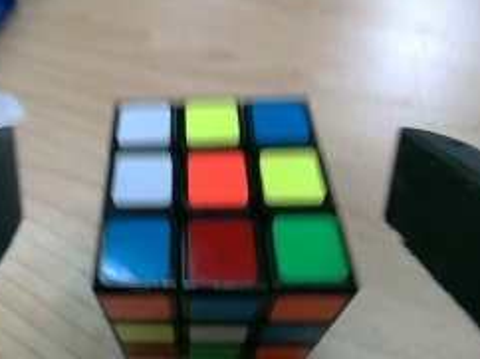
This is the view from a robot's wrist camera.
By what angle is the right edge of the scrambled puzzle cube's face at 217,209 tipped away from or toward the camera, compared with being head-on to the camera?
2 deg away.
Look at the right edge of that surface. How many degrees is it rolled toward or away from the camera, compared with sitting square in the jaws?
4 deg toward.
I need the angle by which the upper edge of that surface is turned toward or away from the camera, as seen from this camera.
31 deg away.
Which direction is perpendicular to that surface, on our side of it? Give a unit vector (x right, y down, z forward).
x=0.07, y=-0.57, z=-0.82
